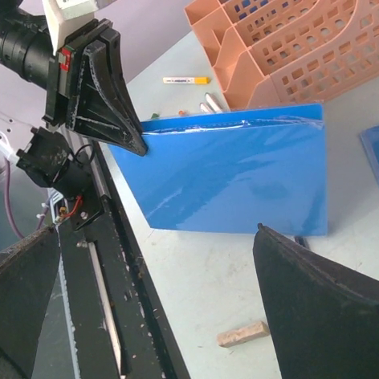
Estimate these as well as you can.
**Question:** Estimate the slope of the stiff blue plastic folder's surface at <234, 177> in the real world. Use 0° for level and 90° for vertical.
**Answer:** 79°

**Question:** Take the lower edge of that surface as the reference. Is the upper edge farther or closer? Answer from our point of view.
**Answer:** closer

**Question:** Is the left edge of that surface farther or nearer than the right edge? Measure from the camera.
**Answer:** farther

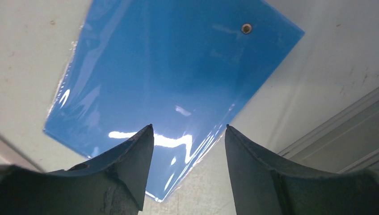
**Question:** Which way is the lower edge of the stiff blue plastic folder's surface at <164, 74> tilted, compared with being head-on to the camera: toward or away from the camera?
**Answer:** away

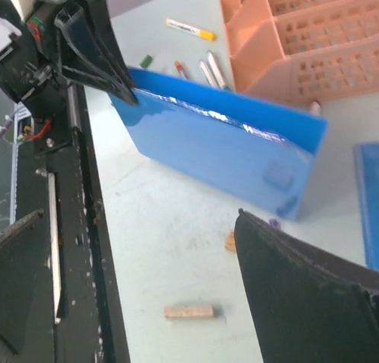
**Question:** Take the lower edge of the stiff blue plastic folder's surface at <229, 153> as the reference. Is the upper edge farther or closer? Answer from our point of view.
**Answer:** closer

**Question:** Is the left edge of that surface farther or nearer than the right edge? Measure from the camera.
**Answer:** farther

